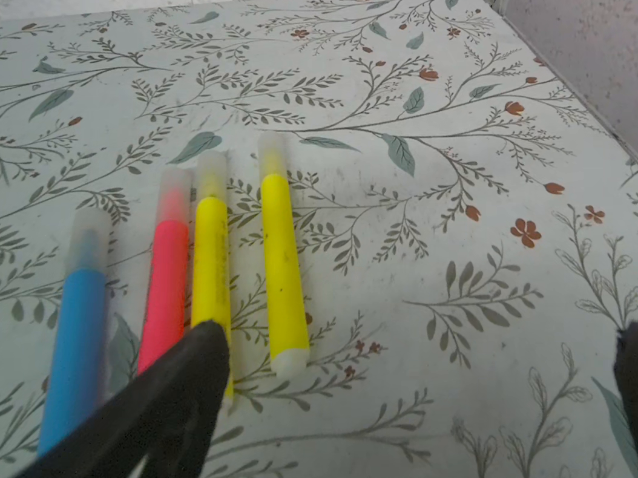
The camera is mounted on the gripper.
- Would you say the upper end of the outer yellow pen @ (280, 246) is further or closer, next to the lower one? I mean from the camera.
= Further.
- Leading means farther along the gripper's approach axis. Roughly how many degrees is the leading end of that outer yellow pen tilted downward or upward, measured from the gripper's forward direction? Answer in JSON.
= {"direction": "up", "degrees": 12}
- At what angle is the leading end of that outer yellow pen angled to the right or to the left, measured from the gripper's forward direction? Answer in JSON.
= {"direction": "left", "degrees": 20}
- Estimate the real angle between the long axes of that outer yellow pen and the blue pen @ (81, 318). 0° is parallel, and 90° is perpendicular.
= 8 deg.
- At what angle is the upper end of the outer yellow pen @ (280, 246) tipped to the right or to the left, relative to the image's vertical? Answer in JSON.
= {"direction": "left", "degrees": 6}
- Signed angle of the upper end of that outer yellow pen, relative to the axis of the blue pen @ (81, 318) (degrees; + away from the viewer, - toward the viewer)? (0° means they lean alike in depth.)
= 0
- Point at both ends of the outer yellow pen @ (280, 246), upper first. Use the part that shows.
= (268, 132) and (293, 376)
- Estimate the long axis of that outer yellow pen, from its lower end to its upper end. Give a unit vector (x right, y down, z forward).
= [-0.18, -0.78, 0.60]
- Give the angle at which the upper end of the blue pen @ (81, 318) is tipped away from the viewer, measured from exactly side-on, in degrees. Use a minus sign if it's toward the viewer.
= 37
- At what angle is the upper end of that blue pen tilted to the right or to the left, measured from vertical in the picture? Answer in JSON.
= {"direction": "right", "degrees": 6}
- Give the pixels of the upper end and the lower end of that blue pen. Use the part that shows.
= (93, 208) and (67, 447)
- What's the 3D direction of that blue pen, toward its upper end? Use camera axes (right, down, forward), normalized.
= [-0.31, -0.75, 0.59]
